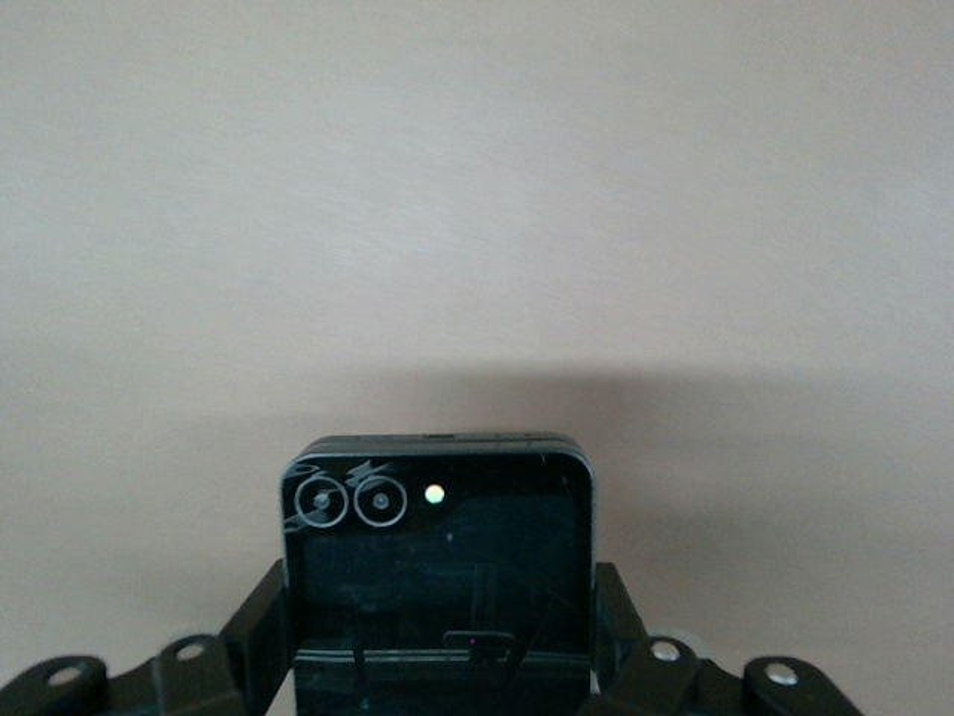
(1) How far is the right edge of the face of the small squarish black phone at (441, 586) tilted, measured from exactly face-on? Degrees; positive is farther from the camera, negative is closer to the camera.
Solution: -4
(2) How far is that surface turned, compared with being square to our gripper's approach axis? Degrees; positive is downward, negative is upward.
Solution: 1
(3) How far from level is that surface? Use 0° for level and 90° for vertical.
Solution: 2 degrees
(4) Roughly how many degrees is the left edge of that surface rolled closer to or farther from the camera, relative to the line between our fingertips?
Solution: 0 degrees
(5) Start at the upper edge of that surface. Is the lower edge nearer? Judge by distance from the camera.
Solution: no
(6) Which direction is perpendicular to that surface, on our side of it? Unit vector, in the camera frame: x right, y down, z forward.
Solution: (-0.02, 0.09, -1.00)
